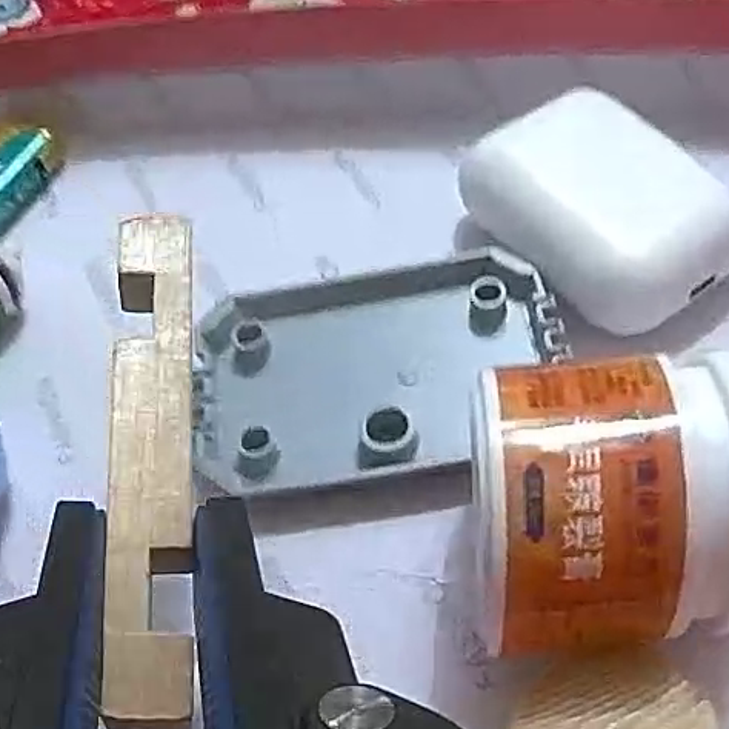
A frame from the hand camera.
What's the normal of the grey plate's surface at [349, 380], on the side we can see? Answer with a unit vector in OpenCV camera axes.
x=-0.09, y=-0.60, z=-0.79

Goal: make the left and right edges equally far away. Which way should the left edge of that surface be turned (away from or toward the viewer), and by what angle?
turn it toward the viewer by 7°

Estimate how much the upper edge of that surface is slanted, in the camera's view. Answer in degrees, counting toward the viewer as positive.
-36

